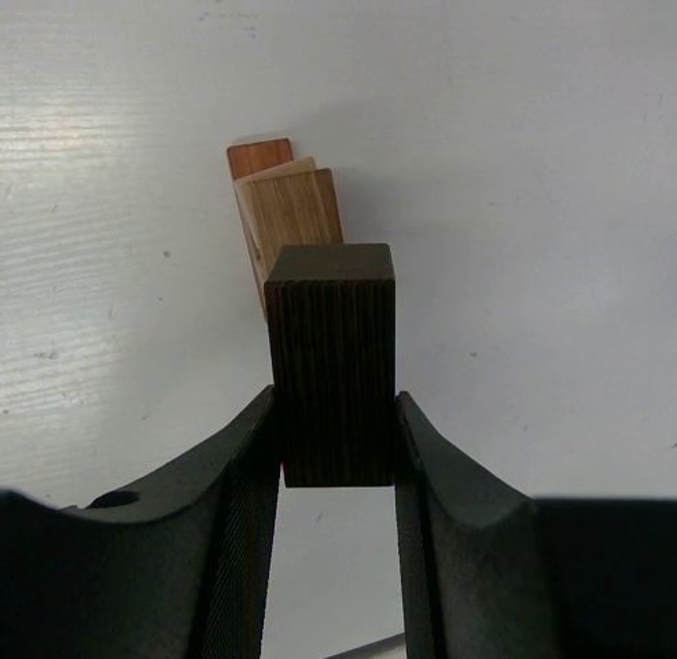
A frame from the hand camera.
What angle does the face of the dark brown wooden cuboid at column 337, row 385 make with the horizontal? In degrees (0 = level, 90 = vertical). 16°
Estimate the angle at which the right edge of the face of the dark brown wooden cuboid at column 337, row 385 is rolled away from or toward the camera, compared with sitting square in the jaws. 4° away from the camera
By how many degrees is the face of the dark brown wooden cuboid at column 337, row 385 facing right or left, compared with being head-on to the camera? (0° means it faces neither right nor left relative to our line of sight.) 1° right
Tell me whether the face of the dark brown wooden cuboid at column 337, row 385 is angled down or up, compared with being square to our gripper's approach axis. up
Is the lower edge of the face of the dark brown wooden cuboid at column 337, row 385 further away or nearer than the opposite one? further away
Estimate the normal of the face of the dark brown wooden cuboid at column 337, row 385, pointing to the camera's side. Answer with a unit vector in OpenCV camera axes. (0.02, 0.40, -0.91)
